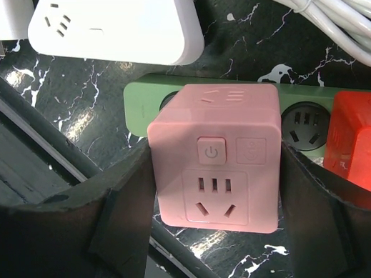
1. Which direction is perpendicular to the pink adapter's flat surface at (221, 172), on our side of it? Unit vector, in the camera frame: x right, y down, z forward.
[-0.24, 0.44, -0.86]
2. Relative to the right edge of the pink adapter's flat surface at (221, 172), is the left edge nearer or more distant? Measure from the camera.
more distant
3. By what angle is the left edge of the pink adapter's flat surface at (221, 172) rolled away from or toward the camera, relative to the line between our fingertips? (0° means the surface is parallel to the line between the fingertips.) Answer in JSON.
{"direction": "away", "degrees": 7}
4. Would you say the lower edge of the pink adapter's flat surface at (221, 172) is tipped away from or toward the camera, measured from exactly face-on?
away
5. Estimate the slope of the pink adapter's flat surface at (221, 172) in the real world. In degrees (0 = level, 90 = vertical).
4°
